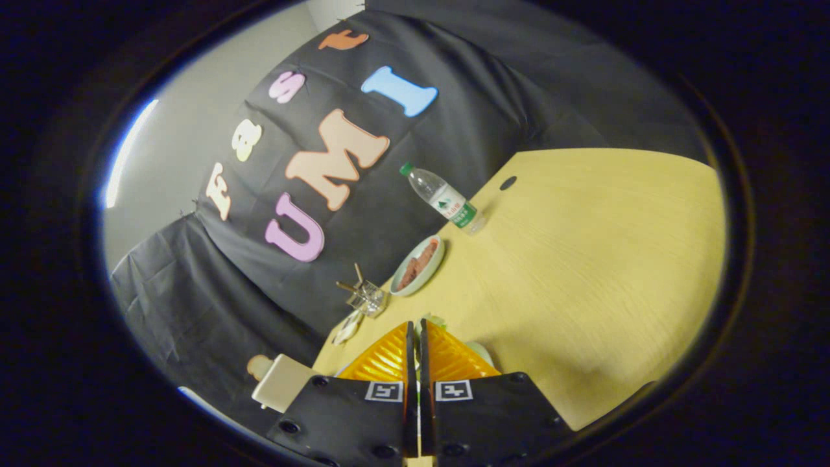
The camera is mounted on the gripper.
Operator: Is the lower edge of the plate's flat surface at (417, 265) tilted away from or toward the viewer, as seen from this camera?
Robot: toward the viewer
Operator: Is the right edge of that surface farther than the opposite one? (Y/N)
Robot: N
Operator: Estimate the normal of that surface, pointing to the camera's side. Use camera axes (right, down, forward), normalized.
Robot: [-0.80, -0.56, -0.19]
